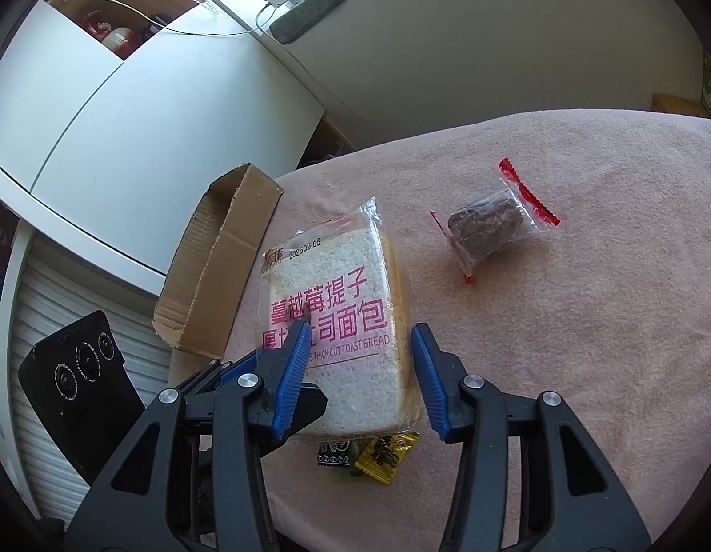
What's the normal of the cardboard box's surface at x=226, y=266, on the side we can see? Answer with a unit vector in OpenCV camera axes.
[0.84, 0.06, -0.54]

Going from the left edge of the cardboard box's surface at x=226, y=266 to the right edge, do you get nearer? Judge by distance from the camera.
No.

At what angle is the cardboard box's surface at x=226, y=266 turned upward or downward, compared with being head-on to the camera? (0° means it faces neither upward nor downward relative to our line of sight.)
Downward by 3°.

